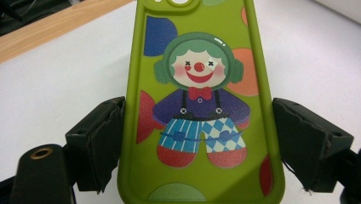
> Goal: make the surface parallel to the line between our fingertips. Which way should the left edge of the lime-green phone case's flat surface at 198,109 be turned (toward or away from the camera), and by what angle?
0°
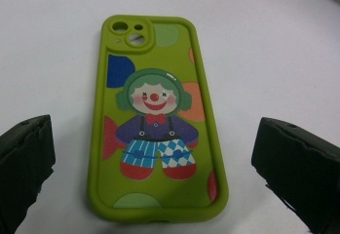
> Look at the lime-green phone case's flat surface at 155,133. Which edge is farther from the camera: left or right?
the right edge
